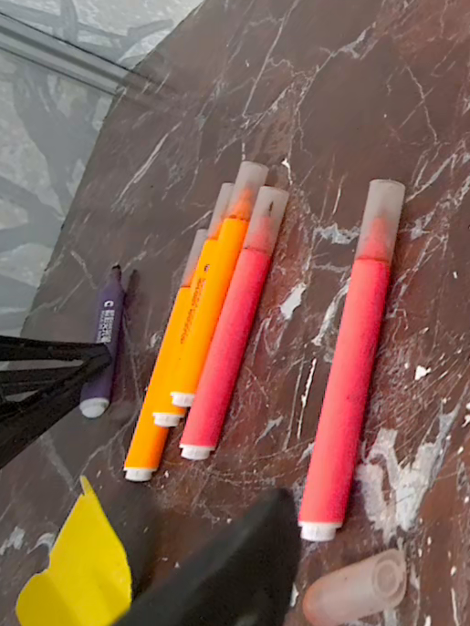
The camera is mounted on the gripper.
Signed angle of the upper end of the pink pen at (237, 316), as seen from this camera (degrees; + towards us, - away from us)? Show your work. Ends: upper (275, 188); lower (195, 460)
Axis, lower to upper (right, down, forward): [0.22, -0.97, 0.13]
Result: -7
